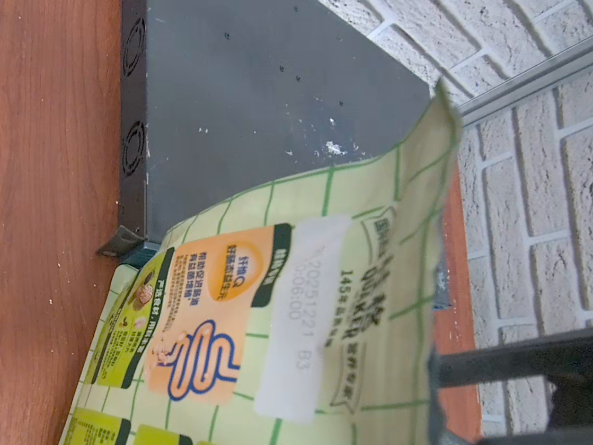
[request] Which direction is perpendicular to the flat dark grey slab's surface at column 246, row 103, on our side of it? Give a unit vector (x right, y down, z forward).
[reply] x=0.77, y=-0.29, z=-0.57
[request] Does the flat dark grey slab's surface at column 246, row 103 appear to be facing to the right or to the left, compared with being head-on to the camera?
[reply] To the right.
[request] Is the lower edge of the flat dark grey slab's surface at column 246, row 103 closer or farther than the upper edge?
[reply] Closer.
